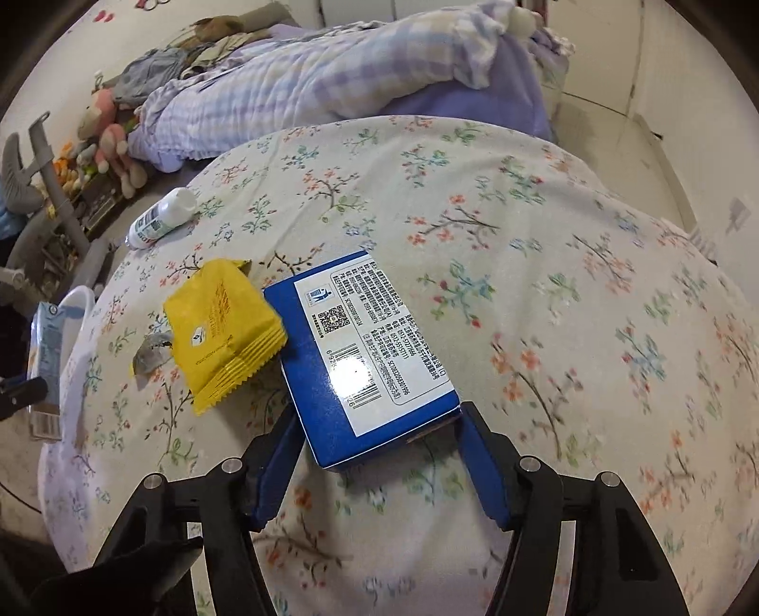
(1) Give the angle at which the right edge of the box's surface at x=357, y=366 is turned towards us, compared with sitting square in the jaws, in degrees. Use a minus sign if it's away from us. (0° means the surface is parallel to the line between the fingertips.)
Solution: 3
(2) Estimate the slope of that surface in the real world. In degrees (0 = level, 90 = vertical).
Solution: 6 degrees
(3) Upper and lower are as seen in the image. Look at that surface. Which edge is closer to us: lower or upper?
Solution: lower
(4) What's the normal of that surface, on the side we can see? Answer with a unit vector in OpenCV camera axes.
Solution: (-0.05, -0.58, -0.81)
